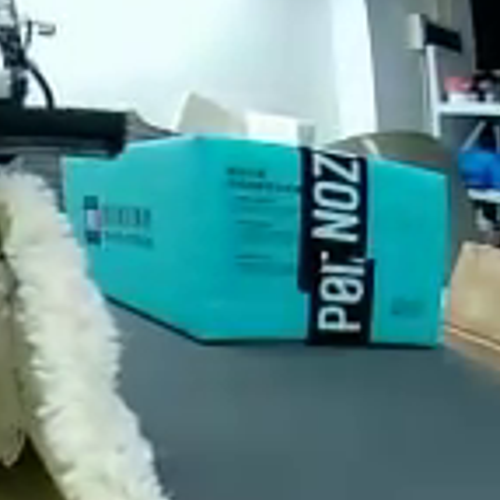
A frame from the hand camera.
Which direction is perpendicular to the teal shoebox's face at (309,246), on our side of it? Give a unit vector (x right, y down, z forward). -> (0.48, 0.10, -0.87)
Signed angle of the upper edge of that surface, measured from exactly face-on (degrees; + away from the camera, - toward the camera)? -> -7
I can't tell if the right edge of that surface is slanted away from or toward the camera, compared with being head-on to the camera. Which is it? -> away
